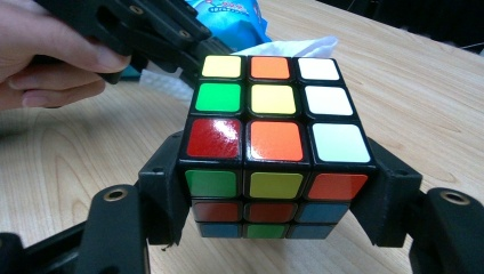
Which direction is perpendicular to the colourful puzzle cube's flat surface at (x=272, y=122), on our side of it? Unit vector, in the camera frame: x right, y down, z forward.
[0.04, -0.59, -0.81]

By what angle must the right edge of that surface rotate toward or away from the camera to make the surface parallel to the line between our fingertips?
turn it toward the camera by 1°

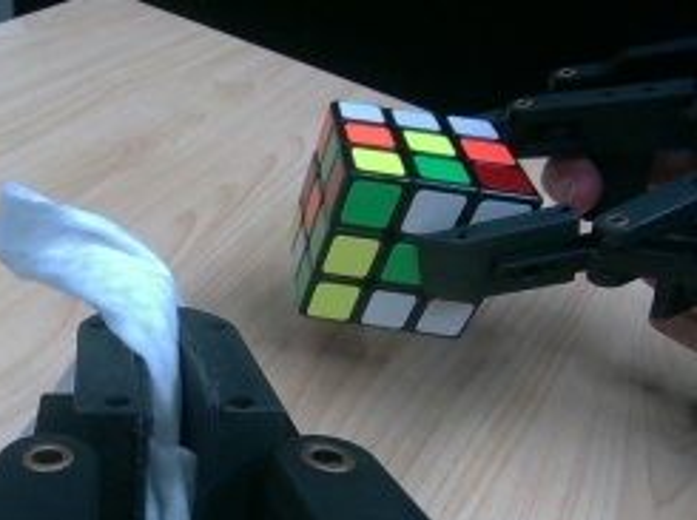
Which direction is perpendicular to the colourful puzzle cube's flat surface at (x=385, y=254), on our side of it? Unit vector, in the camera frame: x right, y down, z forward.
[0.14, 0.55, -0.83]

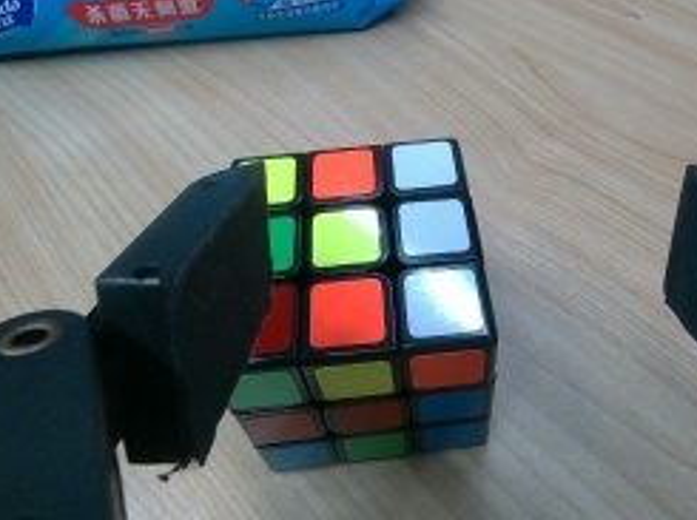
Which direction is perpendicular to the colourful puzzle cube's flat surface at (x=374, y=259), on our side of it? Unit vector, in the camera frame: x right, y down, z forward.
[-0.14, -0.56, -0.82]

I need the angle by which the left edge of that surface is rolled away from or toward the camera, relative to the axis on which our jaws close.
away by 4°

